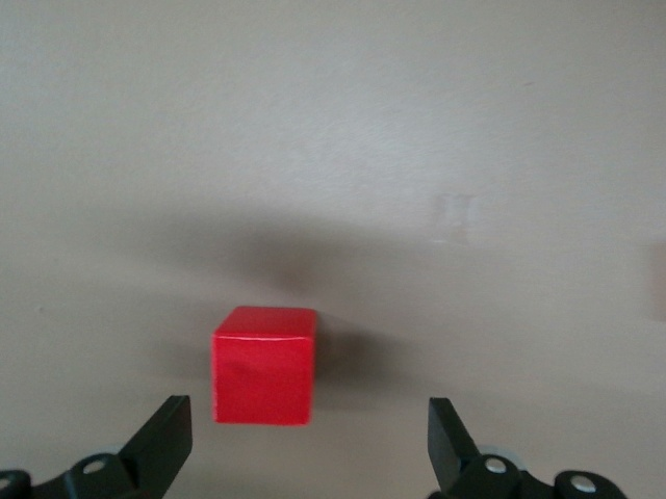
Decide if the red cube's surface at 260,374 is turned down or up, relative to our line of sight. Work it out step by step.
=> Normal (right, down, forward): x=0.02, y=0.15, z=-0.99
Result: Down
